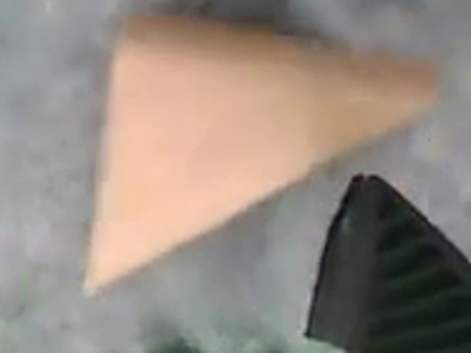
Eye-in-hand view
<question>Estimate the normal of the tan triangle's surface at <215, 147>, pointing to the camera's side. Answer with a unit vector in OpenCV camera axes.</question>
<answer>[-0.02, 0.47, -0.88]</answer>
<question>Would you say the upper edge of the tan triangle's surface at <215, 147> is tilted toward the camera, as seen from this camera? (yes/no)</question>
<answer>Yes.</answer>
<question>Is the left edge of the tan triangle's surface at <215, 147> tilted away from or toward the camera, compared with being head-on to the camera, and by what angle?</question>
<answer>Away by 2 degrees.</answer>
